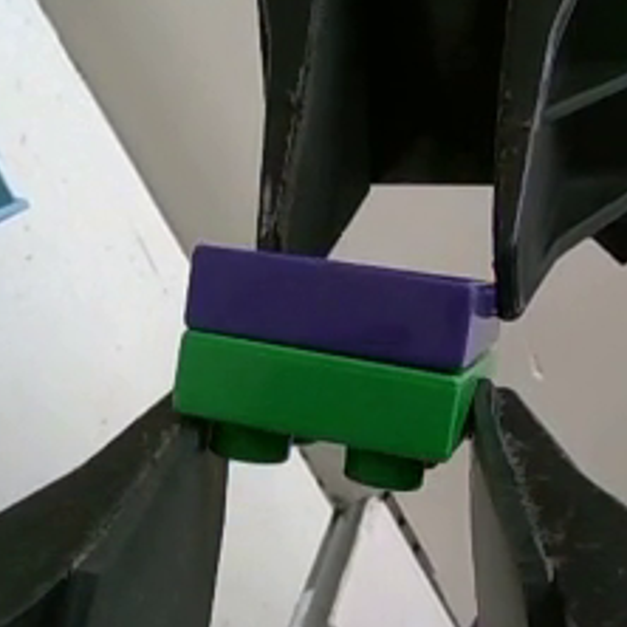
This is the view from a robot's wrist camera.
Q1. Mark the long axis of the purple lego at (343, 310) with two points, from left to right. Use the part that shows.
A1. (188, 286) and (496, 333)

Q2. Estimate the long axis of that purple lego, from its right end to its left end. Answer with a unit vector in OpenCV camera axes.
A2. [-0.96, -0.15, 0.24]

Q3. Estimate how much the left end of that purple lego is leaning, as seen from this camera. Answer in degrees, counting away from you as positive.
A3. 12

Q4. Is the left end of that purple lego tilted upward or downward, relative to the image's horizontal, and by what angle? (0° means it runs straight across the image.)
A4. up by 9 degrees

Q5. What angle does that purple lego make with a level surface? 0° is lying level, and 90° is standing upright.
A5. 57 degrees

